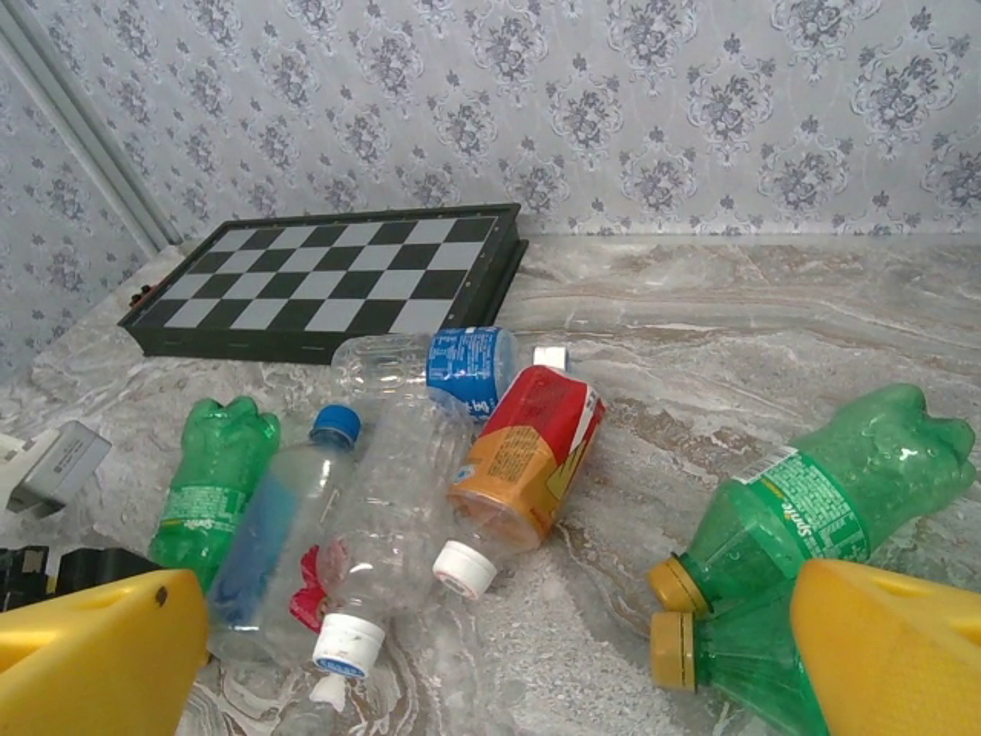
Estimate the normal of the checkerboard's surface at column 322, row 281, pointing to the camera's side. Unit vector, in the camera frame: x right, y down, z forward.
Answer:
[-0.23, -0.71, -0.67]
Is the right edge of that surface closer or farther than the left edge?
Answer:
Closer.
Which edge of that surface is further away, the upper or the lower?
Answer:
The upper edge.
